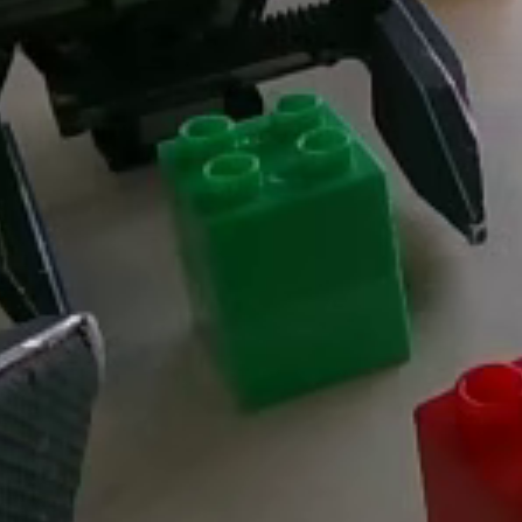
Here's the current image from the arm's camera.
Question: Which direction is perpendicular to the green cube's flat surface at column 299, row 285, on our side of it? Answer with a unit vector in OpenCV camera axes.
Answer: x=0.24, y=0.44, z=-0.87

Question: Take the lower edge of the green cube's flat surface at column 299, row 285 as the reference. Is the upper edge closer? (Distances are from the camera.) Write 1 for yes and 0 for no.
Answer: 1

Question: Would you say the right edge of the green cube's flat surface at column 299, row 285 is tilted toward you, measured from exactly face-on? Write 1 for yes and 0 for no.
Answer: 0

